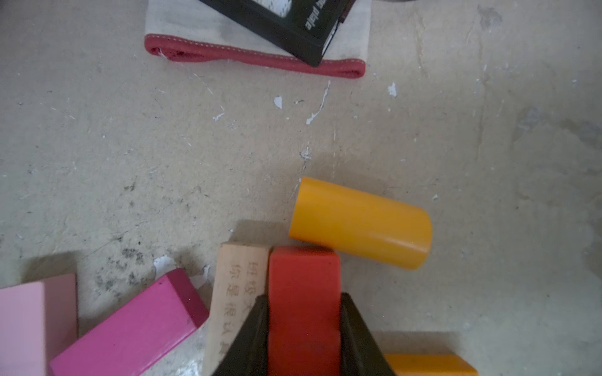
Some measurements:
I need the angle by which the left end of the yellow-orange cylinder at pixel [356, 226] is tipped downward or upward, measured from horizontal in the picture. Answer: 17 degrees upward
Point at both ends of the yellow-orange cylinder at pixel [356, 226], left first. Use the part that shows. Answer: [294, 207] and [430, 249]
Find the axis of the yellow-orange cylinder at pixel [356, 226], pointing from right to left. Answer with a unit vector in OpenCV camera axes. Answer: [-0.96, -0.27, 0.05]
